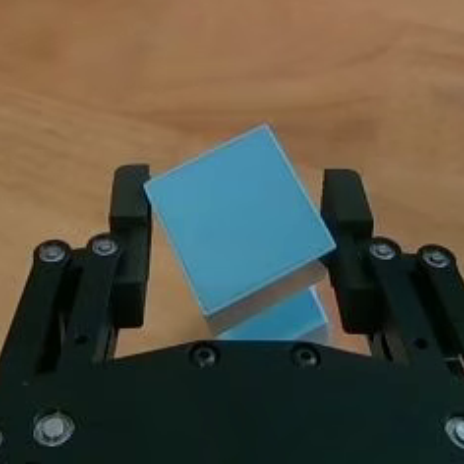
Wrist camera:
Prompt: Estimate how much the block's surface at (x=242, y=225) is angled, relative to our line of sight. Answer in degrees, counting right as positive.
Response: 0

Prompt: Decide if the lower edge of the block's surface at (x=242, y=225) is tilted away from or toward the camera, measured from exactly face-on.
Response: toward the camera

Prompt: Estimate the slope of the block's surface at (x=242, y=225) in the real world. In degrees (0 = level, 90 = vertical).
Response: 8°

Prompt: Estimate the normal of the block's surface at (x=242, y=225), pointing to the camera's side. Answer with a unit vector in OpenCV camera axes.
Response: x=-0.01, y=-0.25, z=-0.97

